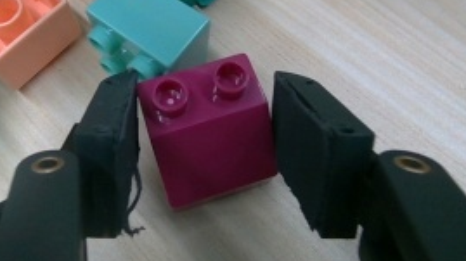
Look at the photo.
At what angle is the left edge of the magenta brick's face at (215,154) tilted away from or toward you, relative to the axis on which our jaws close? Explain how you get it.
Normal (right, down, forward): (0.35, 0.43, -0.83)
Line between the fingertips: (0.99, -0.01, 0.16)
Result: Toward by 12°
